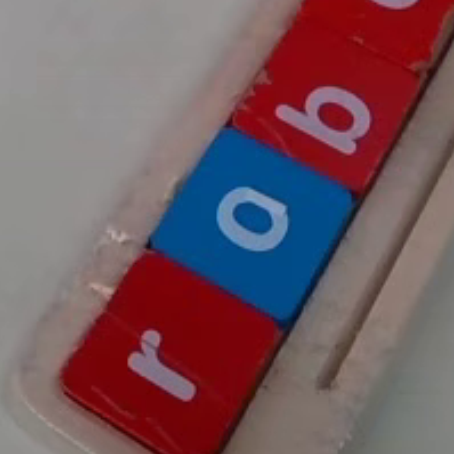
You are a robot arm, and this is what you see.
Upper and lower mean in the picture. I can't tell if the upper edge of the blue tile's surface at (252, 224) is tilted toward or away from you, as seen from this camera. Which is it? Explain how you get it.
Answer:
Normal (right, down, forward): (0.10, -0.32, -0.94)
Result: Away from me
